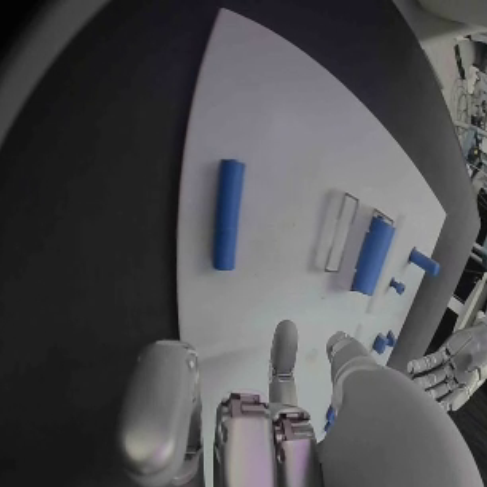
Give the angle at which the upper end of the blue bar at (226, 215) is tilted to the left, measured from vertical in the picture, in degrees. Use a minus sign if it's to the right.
-6
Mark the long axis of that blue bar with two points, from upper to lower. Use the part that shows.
(233, 159) and (222, 270)
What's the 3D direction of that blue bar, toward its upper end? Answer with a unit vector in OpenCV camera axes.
[0.11, -0.97, -0.20]
